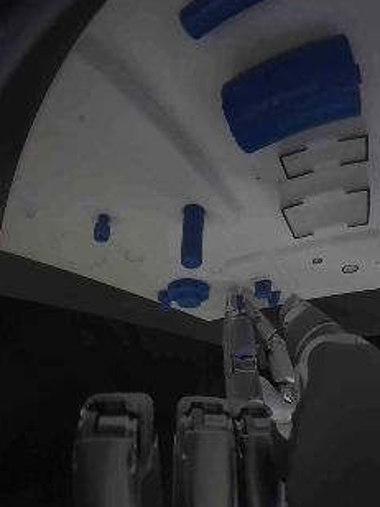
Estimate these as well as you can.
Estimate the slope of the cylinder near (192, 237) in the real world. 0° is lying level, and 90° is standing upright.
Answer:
88°.
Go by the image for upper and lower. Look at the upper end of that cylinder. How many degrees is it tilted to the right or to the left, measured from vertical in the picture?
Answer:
To the right by 3°.
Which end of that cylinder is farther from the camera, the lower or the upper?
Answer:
The upper end.
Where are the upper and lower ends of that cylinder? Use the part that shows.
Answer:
(194, 204) and (190, 269)
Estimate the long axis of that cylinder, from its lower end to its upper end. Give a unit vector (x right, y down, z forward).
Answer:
(0.04, -0.90, 0.43)
